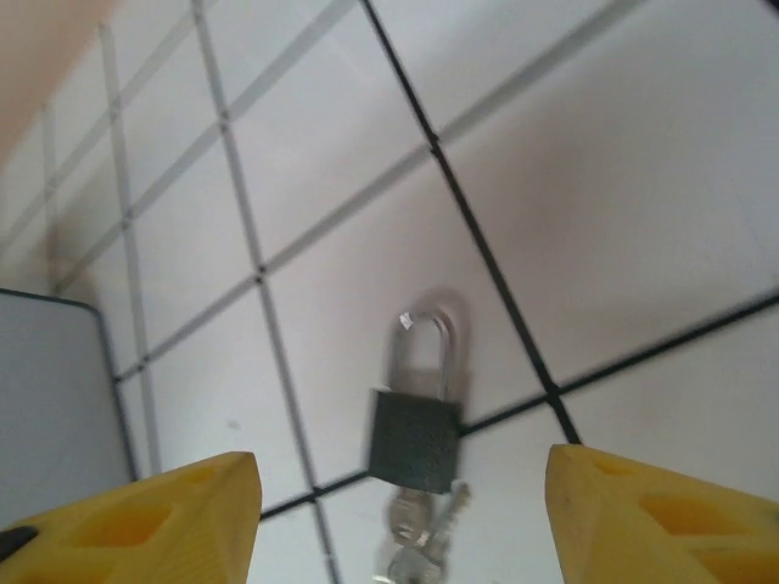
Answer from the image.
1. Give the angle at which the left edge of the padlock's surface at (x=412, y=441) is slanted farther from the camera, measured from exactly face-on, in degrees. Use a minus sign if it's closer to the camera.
29
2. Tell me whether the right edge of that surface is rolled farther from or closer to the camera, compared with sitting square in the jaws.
Closer
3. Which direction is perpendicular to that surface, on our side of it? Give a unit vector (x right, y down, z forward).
[-0.53, -0.17, -0.83]
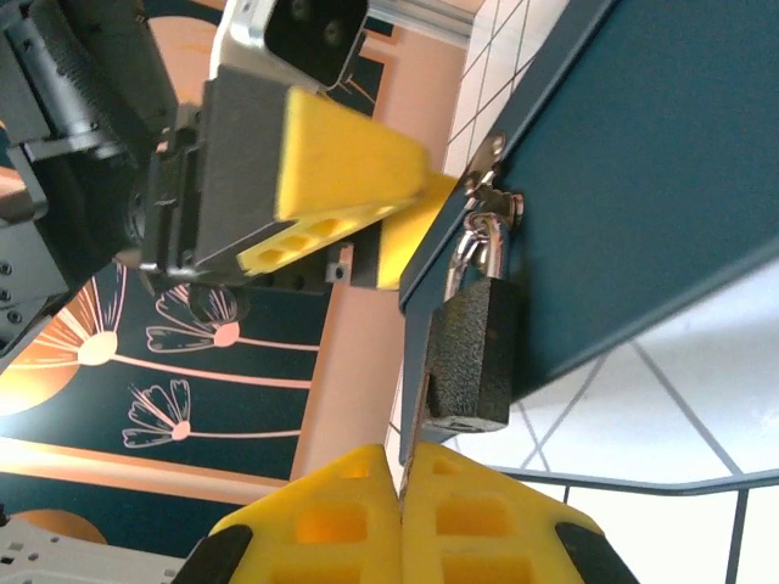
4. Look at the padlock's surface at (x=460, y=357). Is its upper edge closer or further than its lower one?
Further
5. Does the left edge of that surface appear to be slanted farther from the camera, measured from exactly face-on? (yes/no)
Yes
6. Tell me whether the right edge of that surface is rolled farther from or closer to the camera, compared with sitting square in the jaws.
Closer
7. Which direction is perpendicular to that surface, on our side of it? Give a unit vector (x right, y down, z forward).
[-0.88, -0.23, -0.41]
